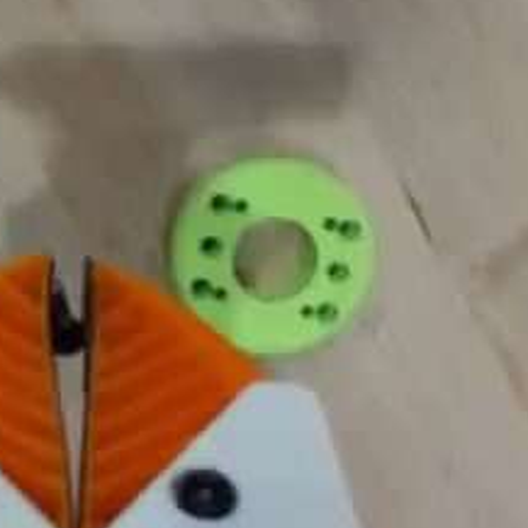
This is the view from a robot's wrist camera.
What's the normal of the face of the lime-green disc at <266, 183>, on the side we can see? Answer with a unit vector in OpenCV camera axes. [0.23, 0.25, -0.94]
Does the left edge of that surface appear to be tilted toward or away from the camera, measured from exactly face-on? Toward
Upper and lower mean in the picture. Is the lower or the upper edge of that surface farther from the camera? Lower
